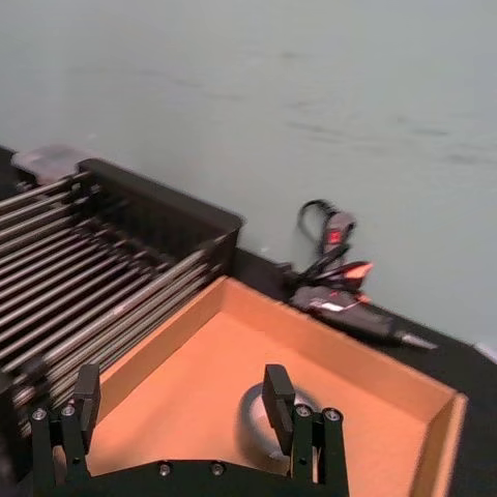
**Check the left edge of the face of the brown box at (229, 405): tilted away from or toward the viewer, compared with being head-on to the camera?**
Toward.

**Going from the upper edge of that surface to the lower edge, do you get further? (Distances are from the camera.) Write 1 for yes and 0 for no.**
0

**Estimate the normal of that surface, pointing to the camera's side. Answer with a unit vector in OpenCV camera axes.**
(0.16, -0.83, -0.53)

